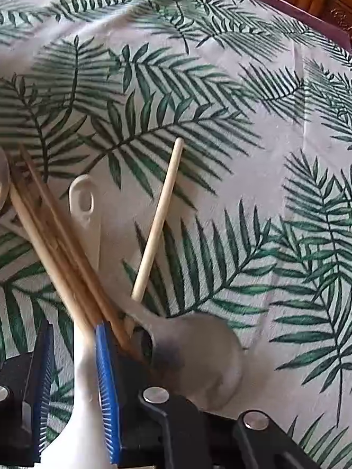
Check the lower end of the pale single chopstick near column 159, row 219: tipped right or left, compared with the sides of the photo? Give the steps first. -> Ends: lower column 134, row 301; upper column 180, row 137
Result: Left
